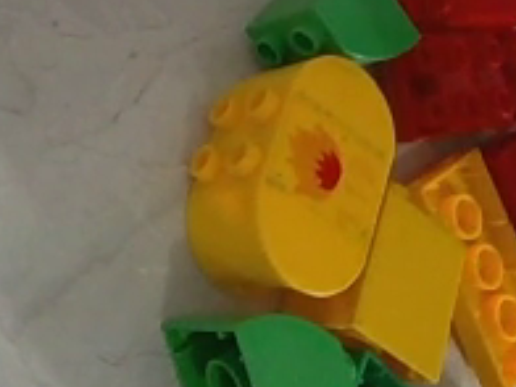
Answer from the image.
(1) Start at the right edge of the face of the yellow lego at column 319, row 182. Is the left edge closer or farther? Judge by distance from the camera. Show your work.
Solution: Normal (right, down, forward): [0.61, -0.10, -0.79]
Result: Closer
